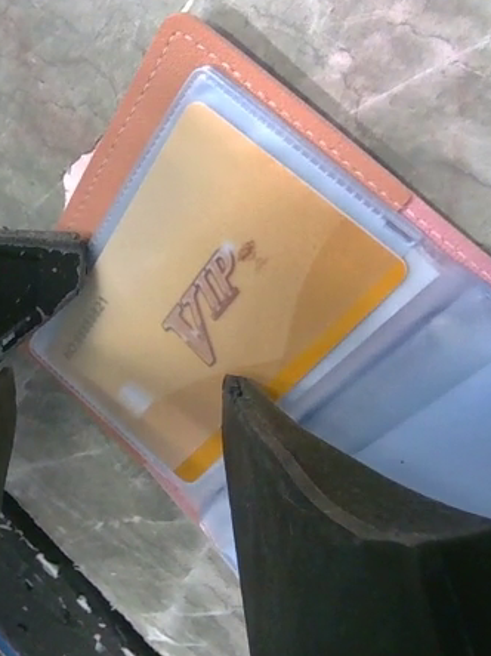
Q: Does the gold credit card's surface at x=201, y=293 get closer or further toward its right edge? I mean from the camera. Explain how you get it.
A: Normal (right, down, forward): (-0.36, 0.36, -0.86)
Result: closer
